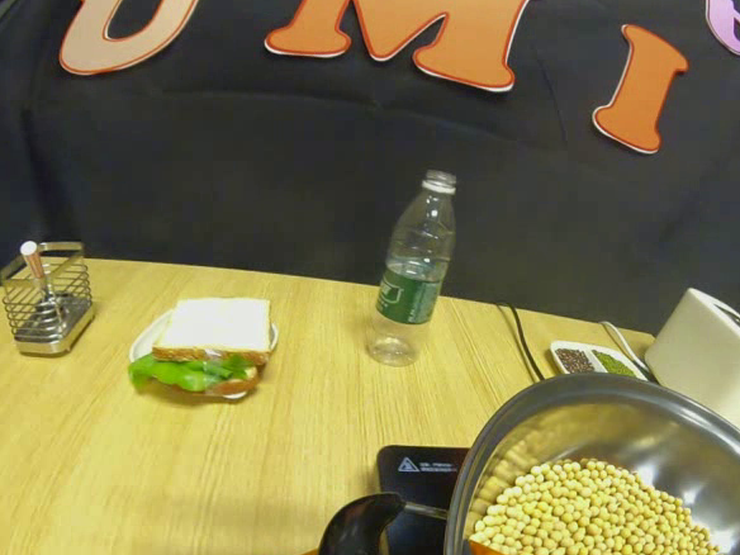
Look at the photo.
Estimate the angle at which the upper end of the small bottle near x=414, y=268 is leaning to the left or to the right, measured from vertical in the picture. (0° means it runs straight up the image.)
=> To the right by 13 degrees.
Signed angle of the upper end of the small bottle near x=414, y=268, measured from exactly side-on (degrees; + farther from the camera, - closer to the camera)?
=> -17
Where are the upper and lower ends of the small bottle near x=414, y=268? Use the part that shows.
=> x=437, y=171 and x=392, y=365
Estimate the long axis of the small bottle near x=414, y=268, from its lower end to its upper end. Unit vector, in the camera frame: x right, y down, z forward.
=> [0.15, -0.94, -0.31]
